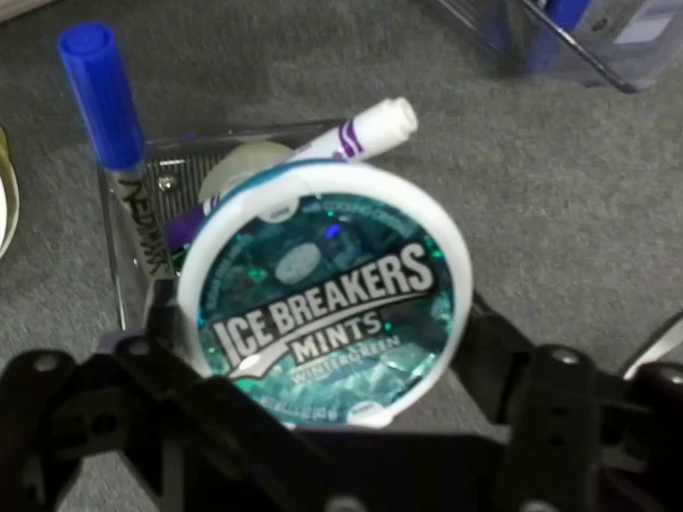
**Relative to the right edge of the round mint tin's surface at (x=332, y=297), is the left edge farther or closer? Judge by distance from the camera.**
closer

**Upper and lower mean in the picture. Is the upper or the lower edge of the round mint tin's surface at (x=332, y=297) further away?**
the lower edge

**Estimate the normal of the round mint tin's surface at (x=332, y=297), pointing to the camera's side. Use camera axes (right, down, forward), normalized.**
x=0.19, y=0.38, z=-0.91

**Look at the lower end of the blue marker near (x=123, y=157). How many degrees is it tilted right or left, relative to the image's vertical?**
right by 17°

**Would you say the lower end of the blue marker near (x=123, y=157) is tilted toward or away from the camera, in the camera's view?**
away from the camera

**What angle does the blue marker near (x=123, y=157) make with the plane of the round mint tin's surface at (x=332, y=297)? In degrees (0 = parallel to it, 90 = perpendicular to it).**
38°

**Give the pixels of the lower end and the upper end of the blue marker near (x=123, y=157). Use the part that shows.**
(x=160, y=279) and (x=82, y=23)

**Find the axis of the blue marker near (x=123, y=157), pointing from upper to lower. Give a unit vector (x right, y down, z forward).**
x=-0.14, y=0.50, z=0.85

